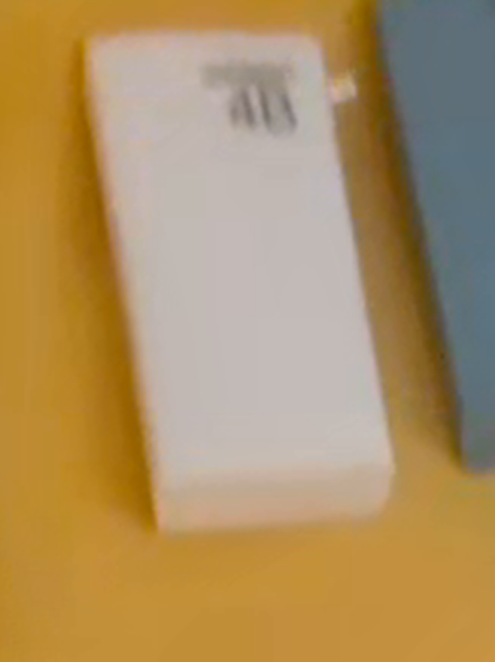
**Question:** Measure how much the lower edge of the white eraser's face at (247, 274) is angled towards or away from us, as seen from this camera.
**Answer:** 34° towards.

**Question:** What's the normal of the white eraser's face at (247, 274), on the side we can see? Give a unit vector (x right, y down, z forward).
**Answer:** (0.02, -0.55, -0.84)

